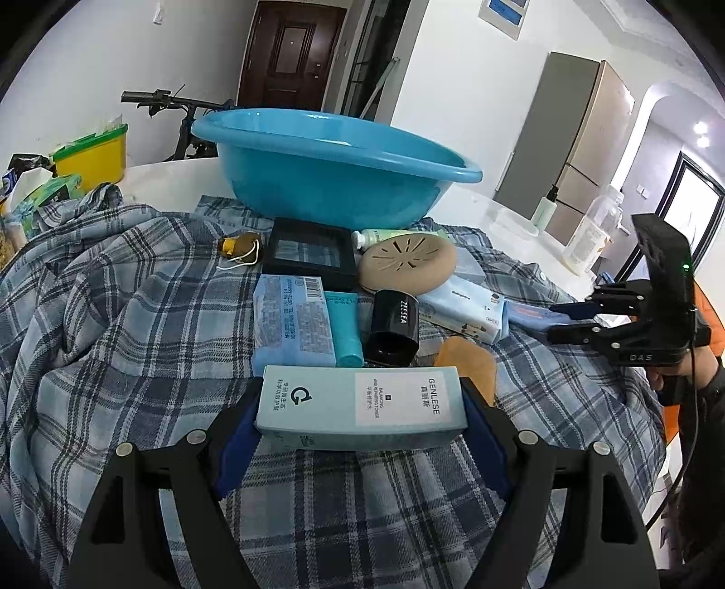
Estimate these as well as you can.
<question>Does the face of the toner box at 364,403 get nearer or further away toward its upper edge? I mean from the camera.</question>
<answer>Further away</answer>
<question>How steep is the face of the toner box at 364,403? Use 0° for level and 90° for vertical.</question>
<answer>11 degrees</answer>
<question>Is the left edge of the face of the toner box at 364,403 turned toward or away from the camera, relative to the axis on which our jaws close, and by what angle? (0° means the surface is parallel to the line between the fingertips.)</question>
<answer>2 degrees toward</answer>
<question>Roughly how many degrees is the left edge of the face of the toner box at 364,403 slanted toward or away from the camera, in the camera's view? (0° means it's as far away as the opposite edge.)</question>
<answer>3 degrees toward</answer>
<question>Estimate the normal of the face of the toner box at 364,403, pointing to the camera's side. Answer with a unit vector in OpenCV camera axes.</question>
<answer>(0.04, -0.69, -0.73)</answer>
